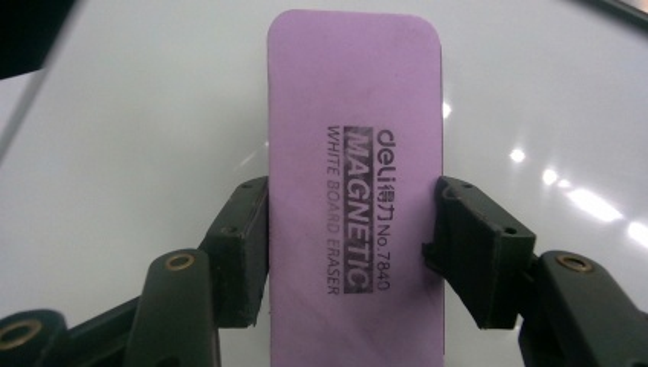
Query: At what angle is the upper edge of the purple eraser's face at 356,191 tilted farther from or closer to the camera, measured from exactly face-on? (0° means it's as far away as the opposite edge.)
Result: closer to the camera by 2°
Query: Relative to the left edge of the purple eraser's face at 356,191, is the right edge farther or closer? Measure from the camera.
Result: farther
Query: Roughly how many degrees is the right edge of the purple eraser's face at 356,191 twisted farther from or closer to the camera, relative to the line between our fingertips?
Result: farther from the camera by 5°
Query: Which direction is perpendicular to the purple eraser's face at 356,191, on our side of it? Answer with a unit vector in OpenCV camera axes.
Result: x=0.09, y=0.01, z=-1.00
